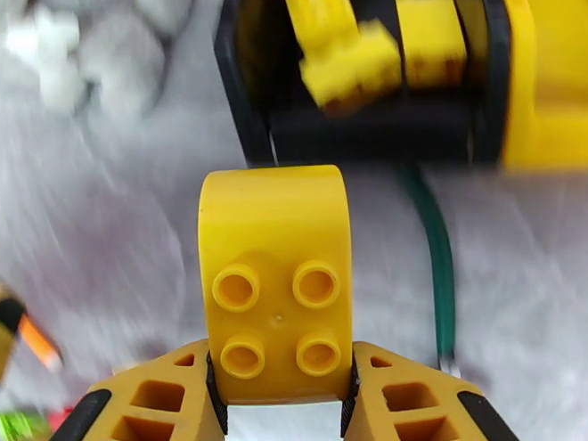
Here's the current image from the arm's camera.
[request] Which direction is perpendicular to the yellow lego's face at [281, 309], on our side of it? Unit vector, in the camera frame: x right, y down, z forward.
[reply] (0.05, 0.06, -1.00)
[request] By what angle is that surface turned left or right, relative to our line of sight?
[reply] 1 degree right.
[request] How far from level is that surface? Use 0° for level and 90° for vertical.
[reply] 21 degrees.
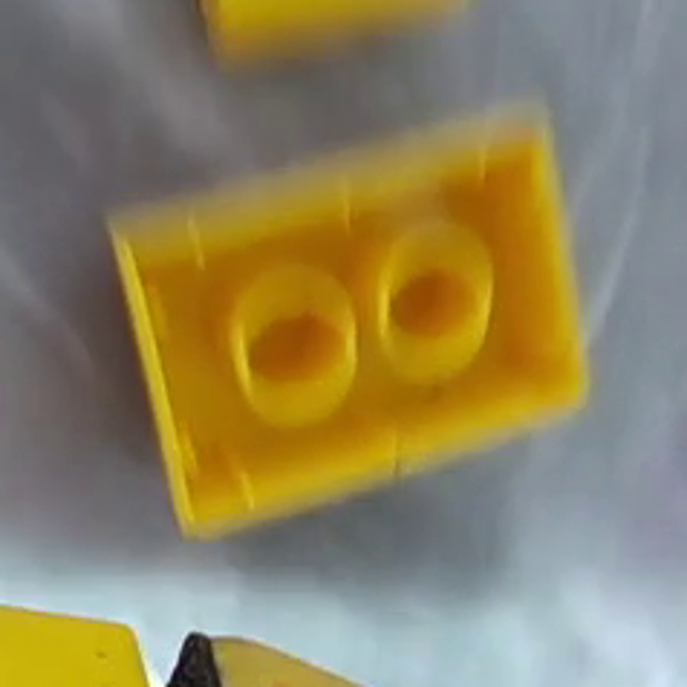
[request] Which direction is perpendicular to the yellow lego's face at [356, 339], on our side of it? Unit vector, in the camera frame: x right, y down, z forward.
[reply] (0.22, 0.13, -0.97)
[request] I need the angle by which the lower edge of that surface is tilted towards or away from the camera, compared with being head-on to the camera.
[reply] 7 degrees away.
